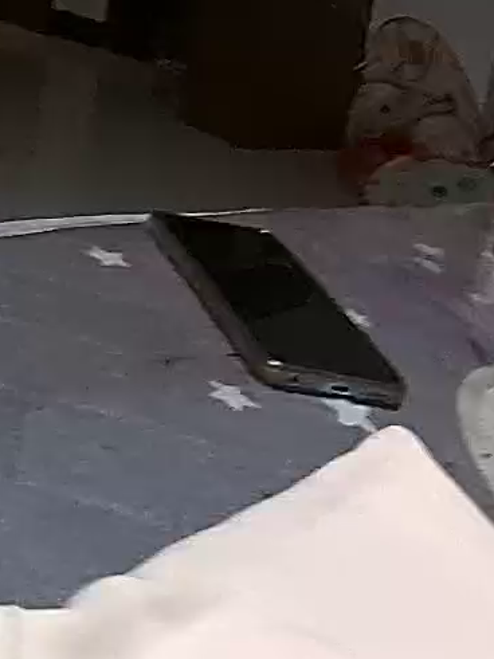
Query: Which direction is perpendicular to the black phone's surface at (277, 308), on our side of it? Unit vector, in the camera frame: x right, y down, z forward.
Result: x=0.28, y=-0.88, z=-0.38
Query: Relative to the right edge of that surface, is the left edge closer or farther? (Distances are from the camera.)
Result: Closer.
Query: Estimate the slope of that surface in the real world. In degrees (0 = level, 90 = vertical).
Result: 1°.
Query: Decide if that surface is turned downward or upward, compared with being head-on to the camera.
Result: Upward.
